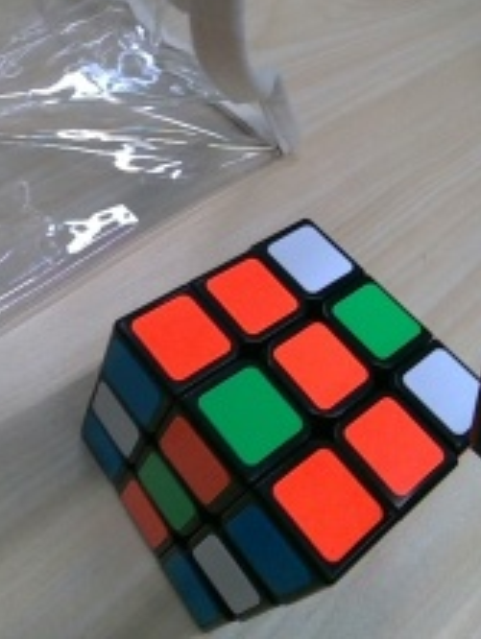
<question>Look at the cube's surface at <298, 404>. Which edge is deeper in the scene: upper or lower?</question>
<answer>Upper</answer>
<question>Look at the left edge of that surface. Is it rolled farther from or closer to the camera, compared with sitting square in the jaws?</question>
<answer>Closer</answer>
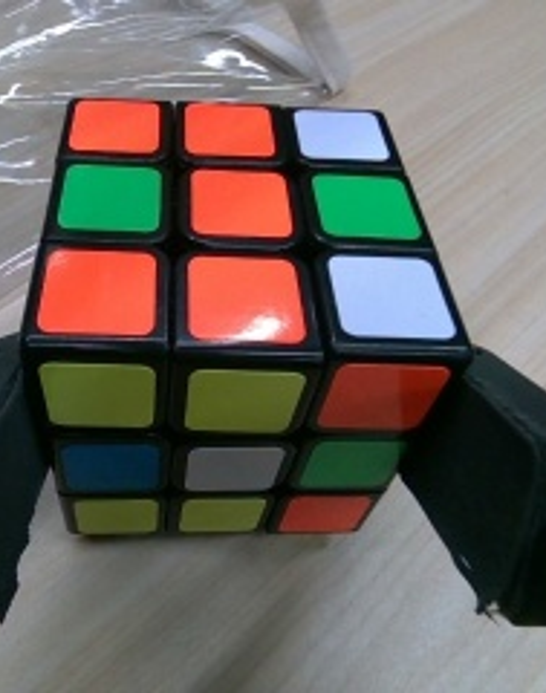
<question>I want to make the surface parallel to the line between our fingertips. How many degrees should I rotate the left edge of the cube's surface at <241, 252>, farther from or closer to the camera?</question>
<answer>Turn it 3 degrees farther from the camera</answer>
